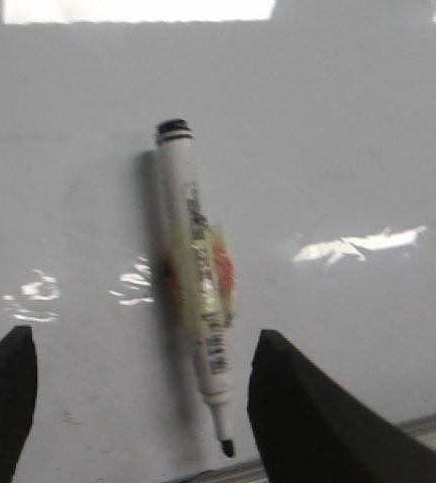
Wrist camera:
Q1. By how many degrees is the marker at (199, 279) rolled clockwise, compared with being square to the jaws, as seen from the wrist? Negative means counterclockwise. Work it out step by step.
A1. Ends: upper (172, 120); lower (229, 456)
Axis, lower to upper (right, down, forward): [-0.17, -0.99, 0.02]
Fingers: [-0.15, -0.39, 0.91]
Result: -12

